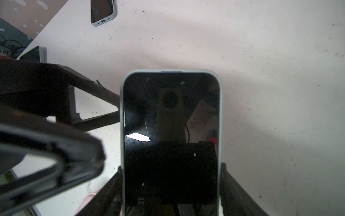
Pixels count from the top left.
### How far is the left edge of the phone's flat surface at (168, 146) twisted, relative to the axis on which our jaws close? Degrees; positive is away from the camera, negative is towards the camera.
-1

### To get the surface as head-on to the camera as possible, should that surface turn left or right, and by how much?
Turn it left by 1 deg

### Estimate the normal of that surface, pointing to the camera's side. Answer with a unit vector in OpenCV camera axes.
(0.04, 0.00, -1.00)

